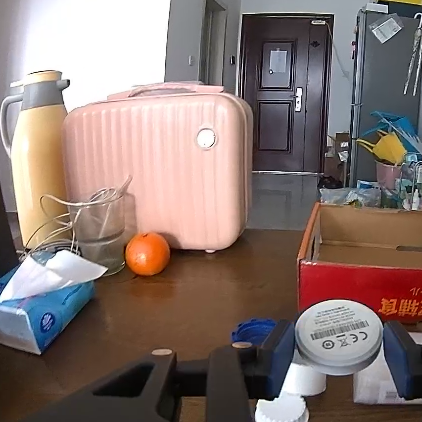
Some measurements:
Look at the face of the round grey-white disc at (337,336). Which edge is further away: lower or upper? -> upper
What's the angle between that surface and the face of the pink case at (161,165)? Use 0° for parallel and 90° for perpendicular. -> 76 degrees
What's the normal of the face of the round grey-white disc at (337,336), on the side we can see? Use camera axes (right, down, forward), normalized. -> x=-0.20, y=-0.85, z=-0.48
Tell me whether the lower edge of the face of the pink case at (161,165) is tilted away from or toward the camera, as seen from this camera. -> away
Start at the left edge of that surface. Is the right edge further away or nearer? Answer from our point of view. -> nearer
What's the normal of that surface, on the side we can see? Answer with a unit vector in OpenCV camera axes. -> x=-0.23, y=0.30, z=-0.93
